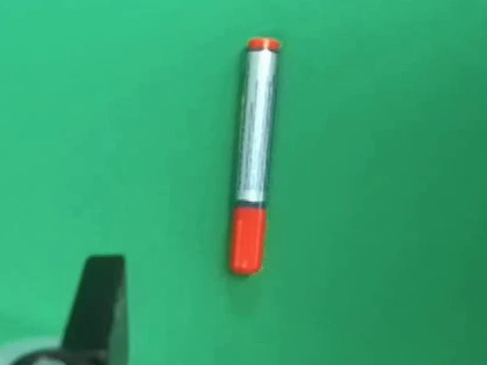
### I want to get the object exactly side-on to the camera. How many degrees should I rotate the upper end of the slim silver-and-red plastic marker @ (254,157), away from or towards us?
turn it 4° towards us

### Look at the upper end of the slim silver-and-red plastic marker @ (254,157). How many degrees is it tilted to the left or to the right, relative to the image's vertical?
4° right

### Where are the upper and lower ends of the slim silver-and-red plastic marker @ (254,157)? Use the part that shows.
(262,37) and (245,275)

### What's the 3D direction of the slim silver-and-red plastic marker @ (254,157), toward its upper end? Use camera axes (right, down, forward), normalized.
(0.07, -1.00, 0.04)

